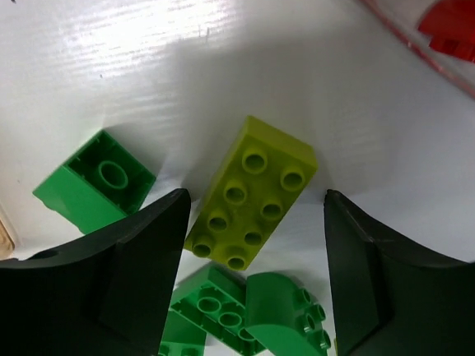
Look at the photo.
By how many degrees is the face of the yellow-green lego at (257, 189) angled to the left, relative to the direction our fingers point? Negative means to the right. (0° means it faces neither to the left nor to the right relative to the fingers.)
1

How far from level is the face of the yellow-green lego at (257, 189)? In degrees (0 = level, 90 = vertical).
4°

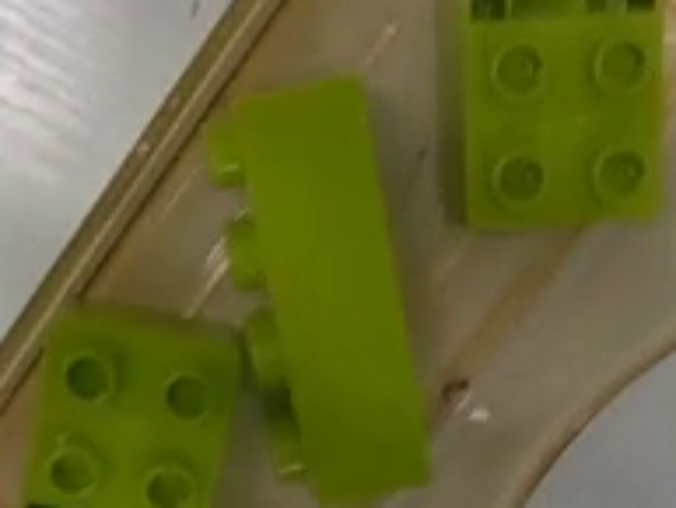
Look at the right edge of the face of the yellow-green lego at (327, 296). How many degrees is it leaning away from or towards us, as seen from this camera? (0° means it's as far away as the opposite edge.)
away by 6°

